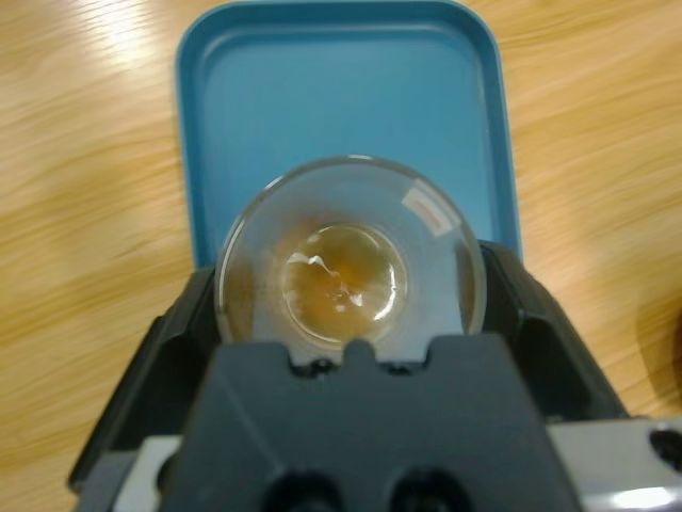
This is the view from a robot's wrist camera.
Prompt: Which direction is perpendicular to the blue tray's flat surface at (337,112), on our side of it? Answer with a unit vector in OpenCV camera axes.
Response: [0.07, -0.08, -0.99]

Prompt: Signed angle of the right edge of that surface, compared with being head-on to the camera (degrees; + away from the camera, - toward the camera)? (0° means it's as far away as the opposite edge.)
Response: 4

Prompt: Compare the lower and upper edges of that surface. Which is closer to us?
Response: the lower edge

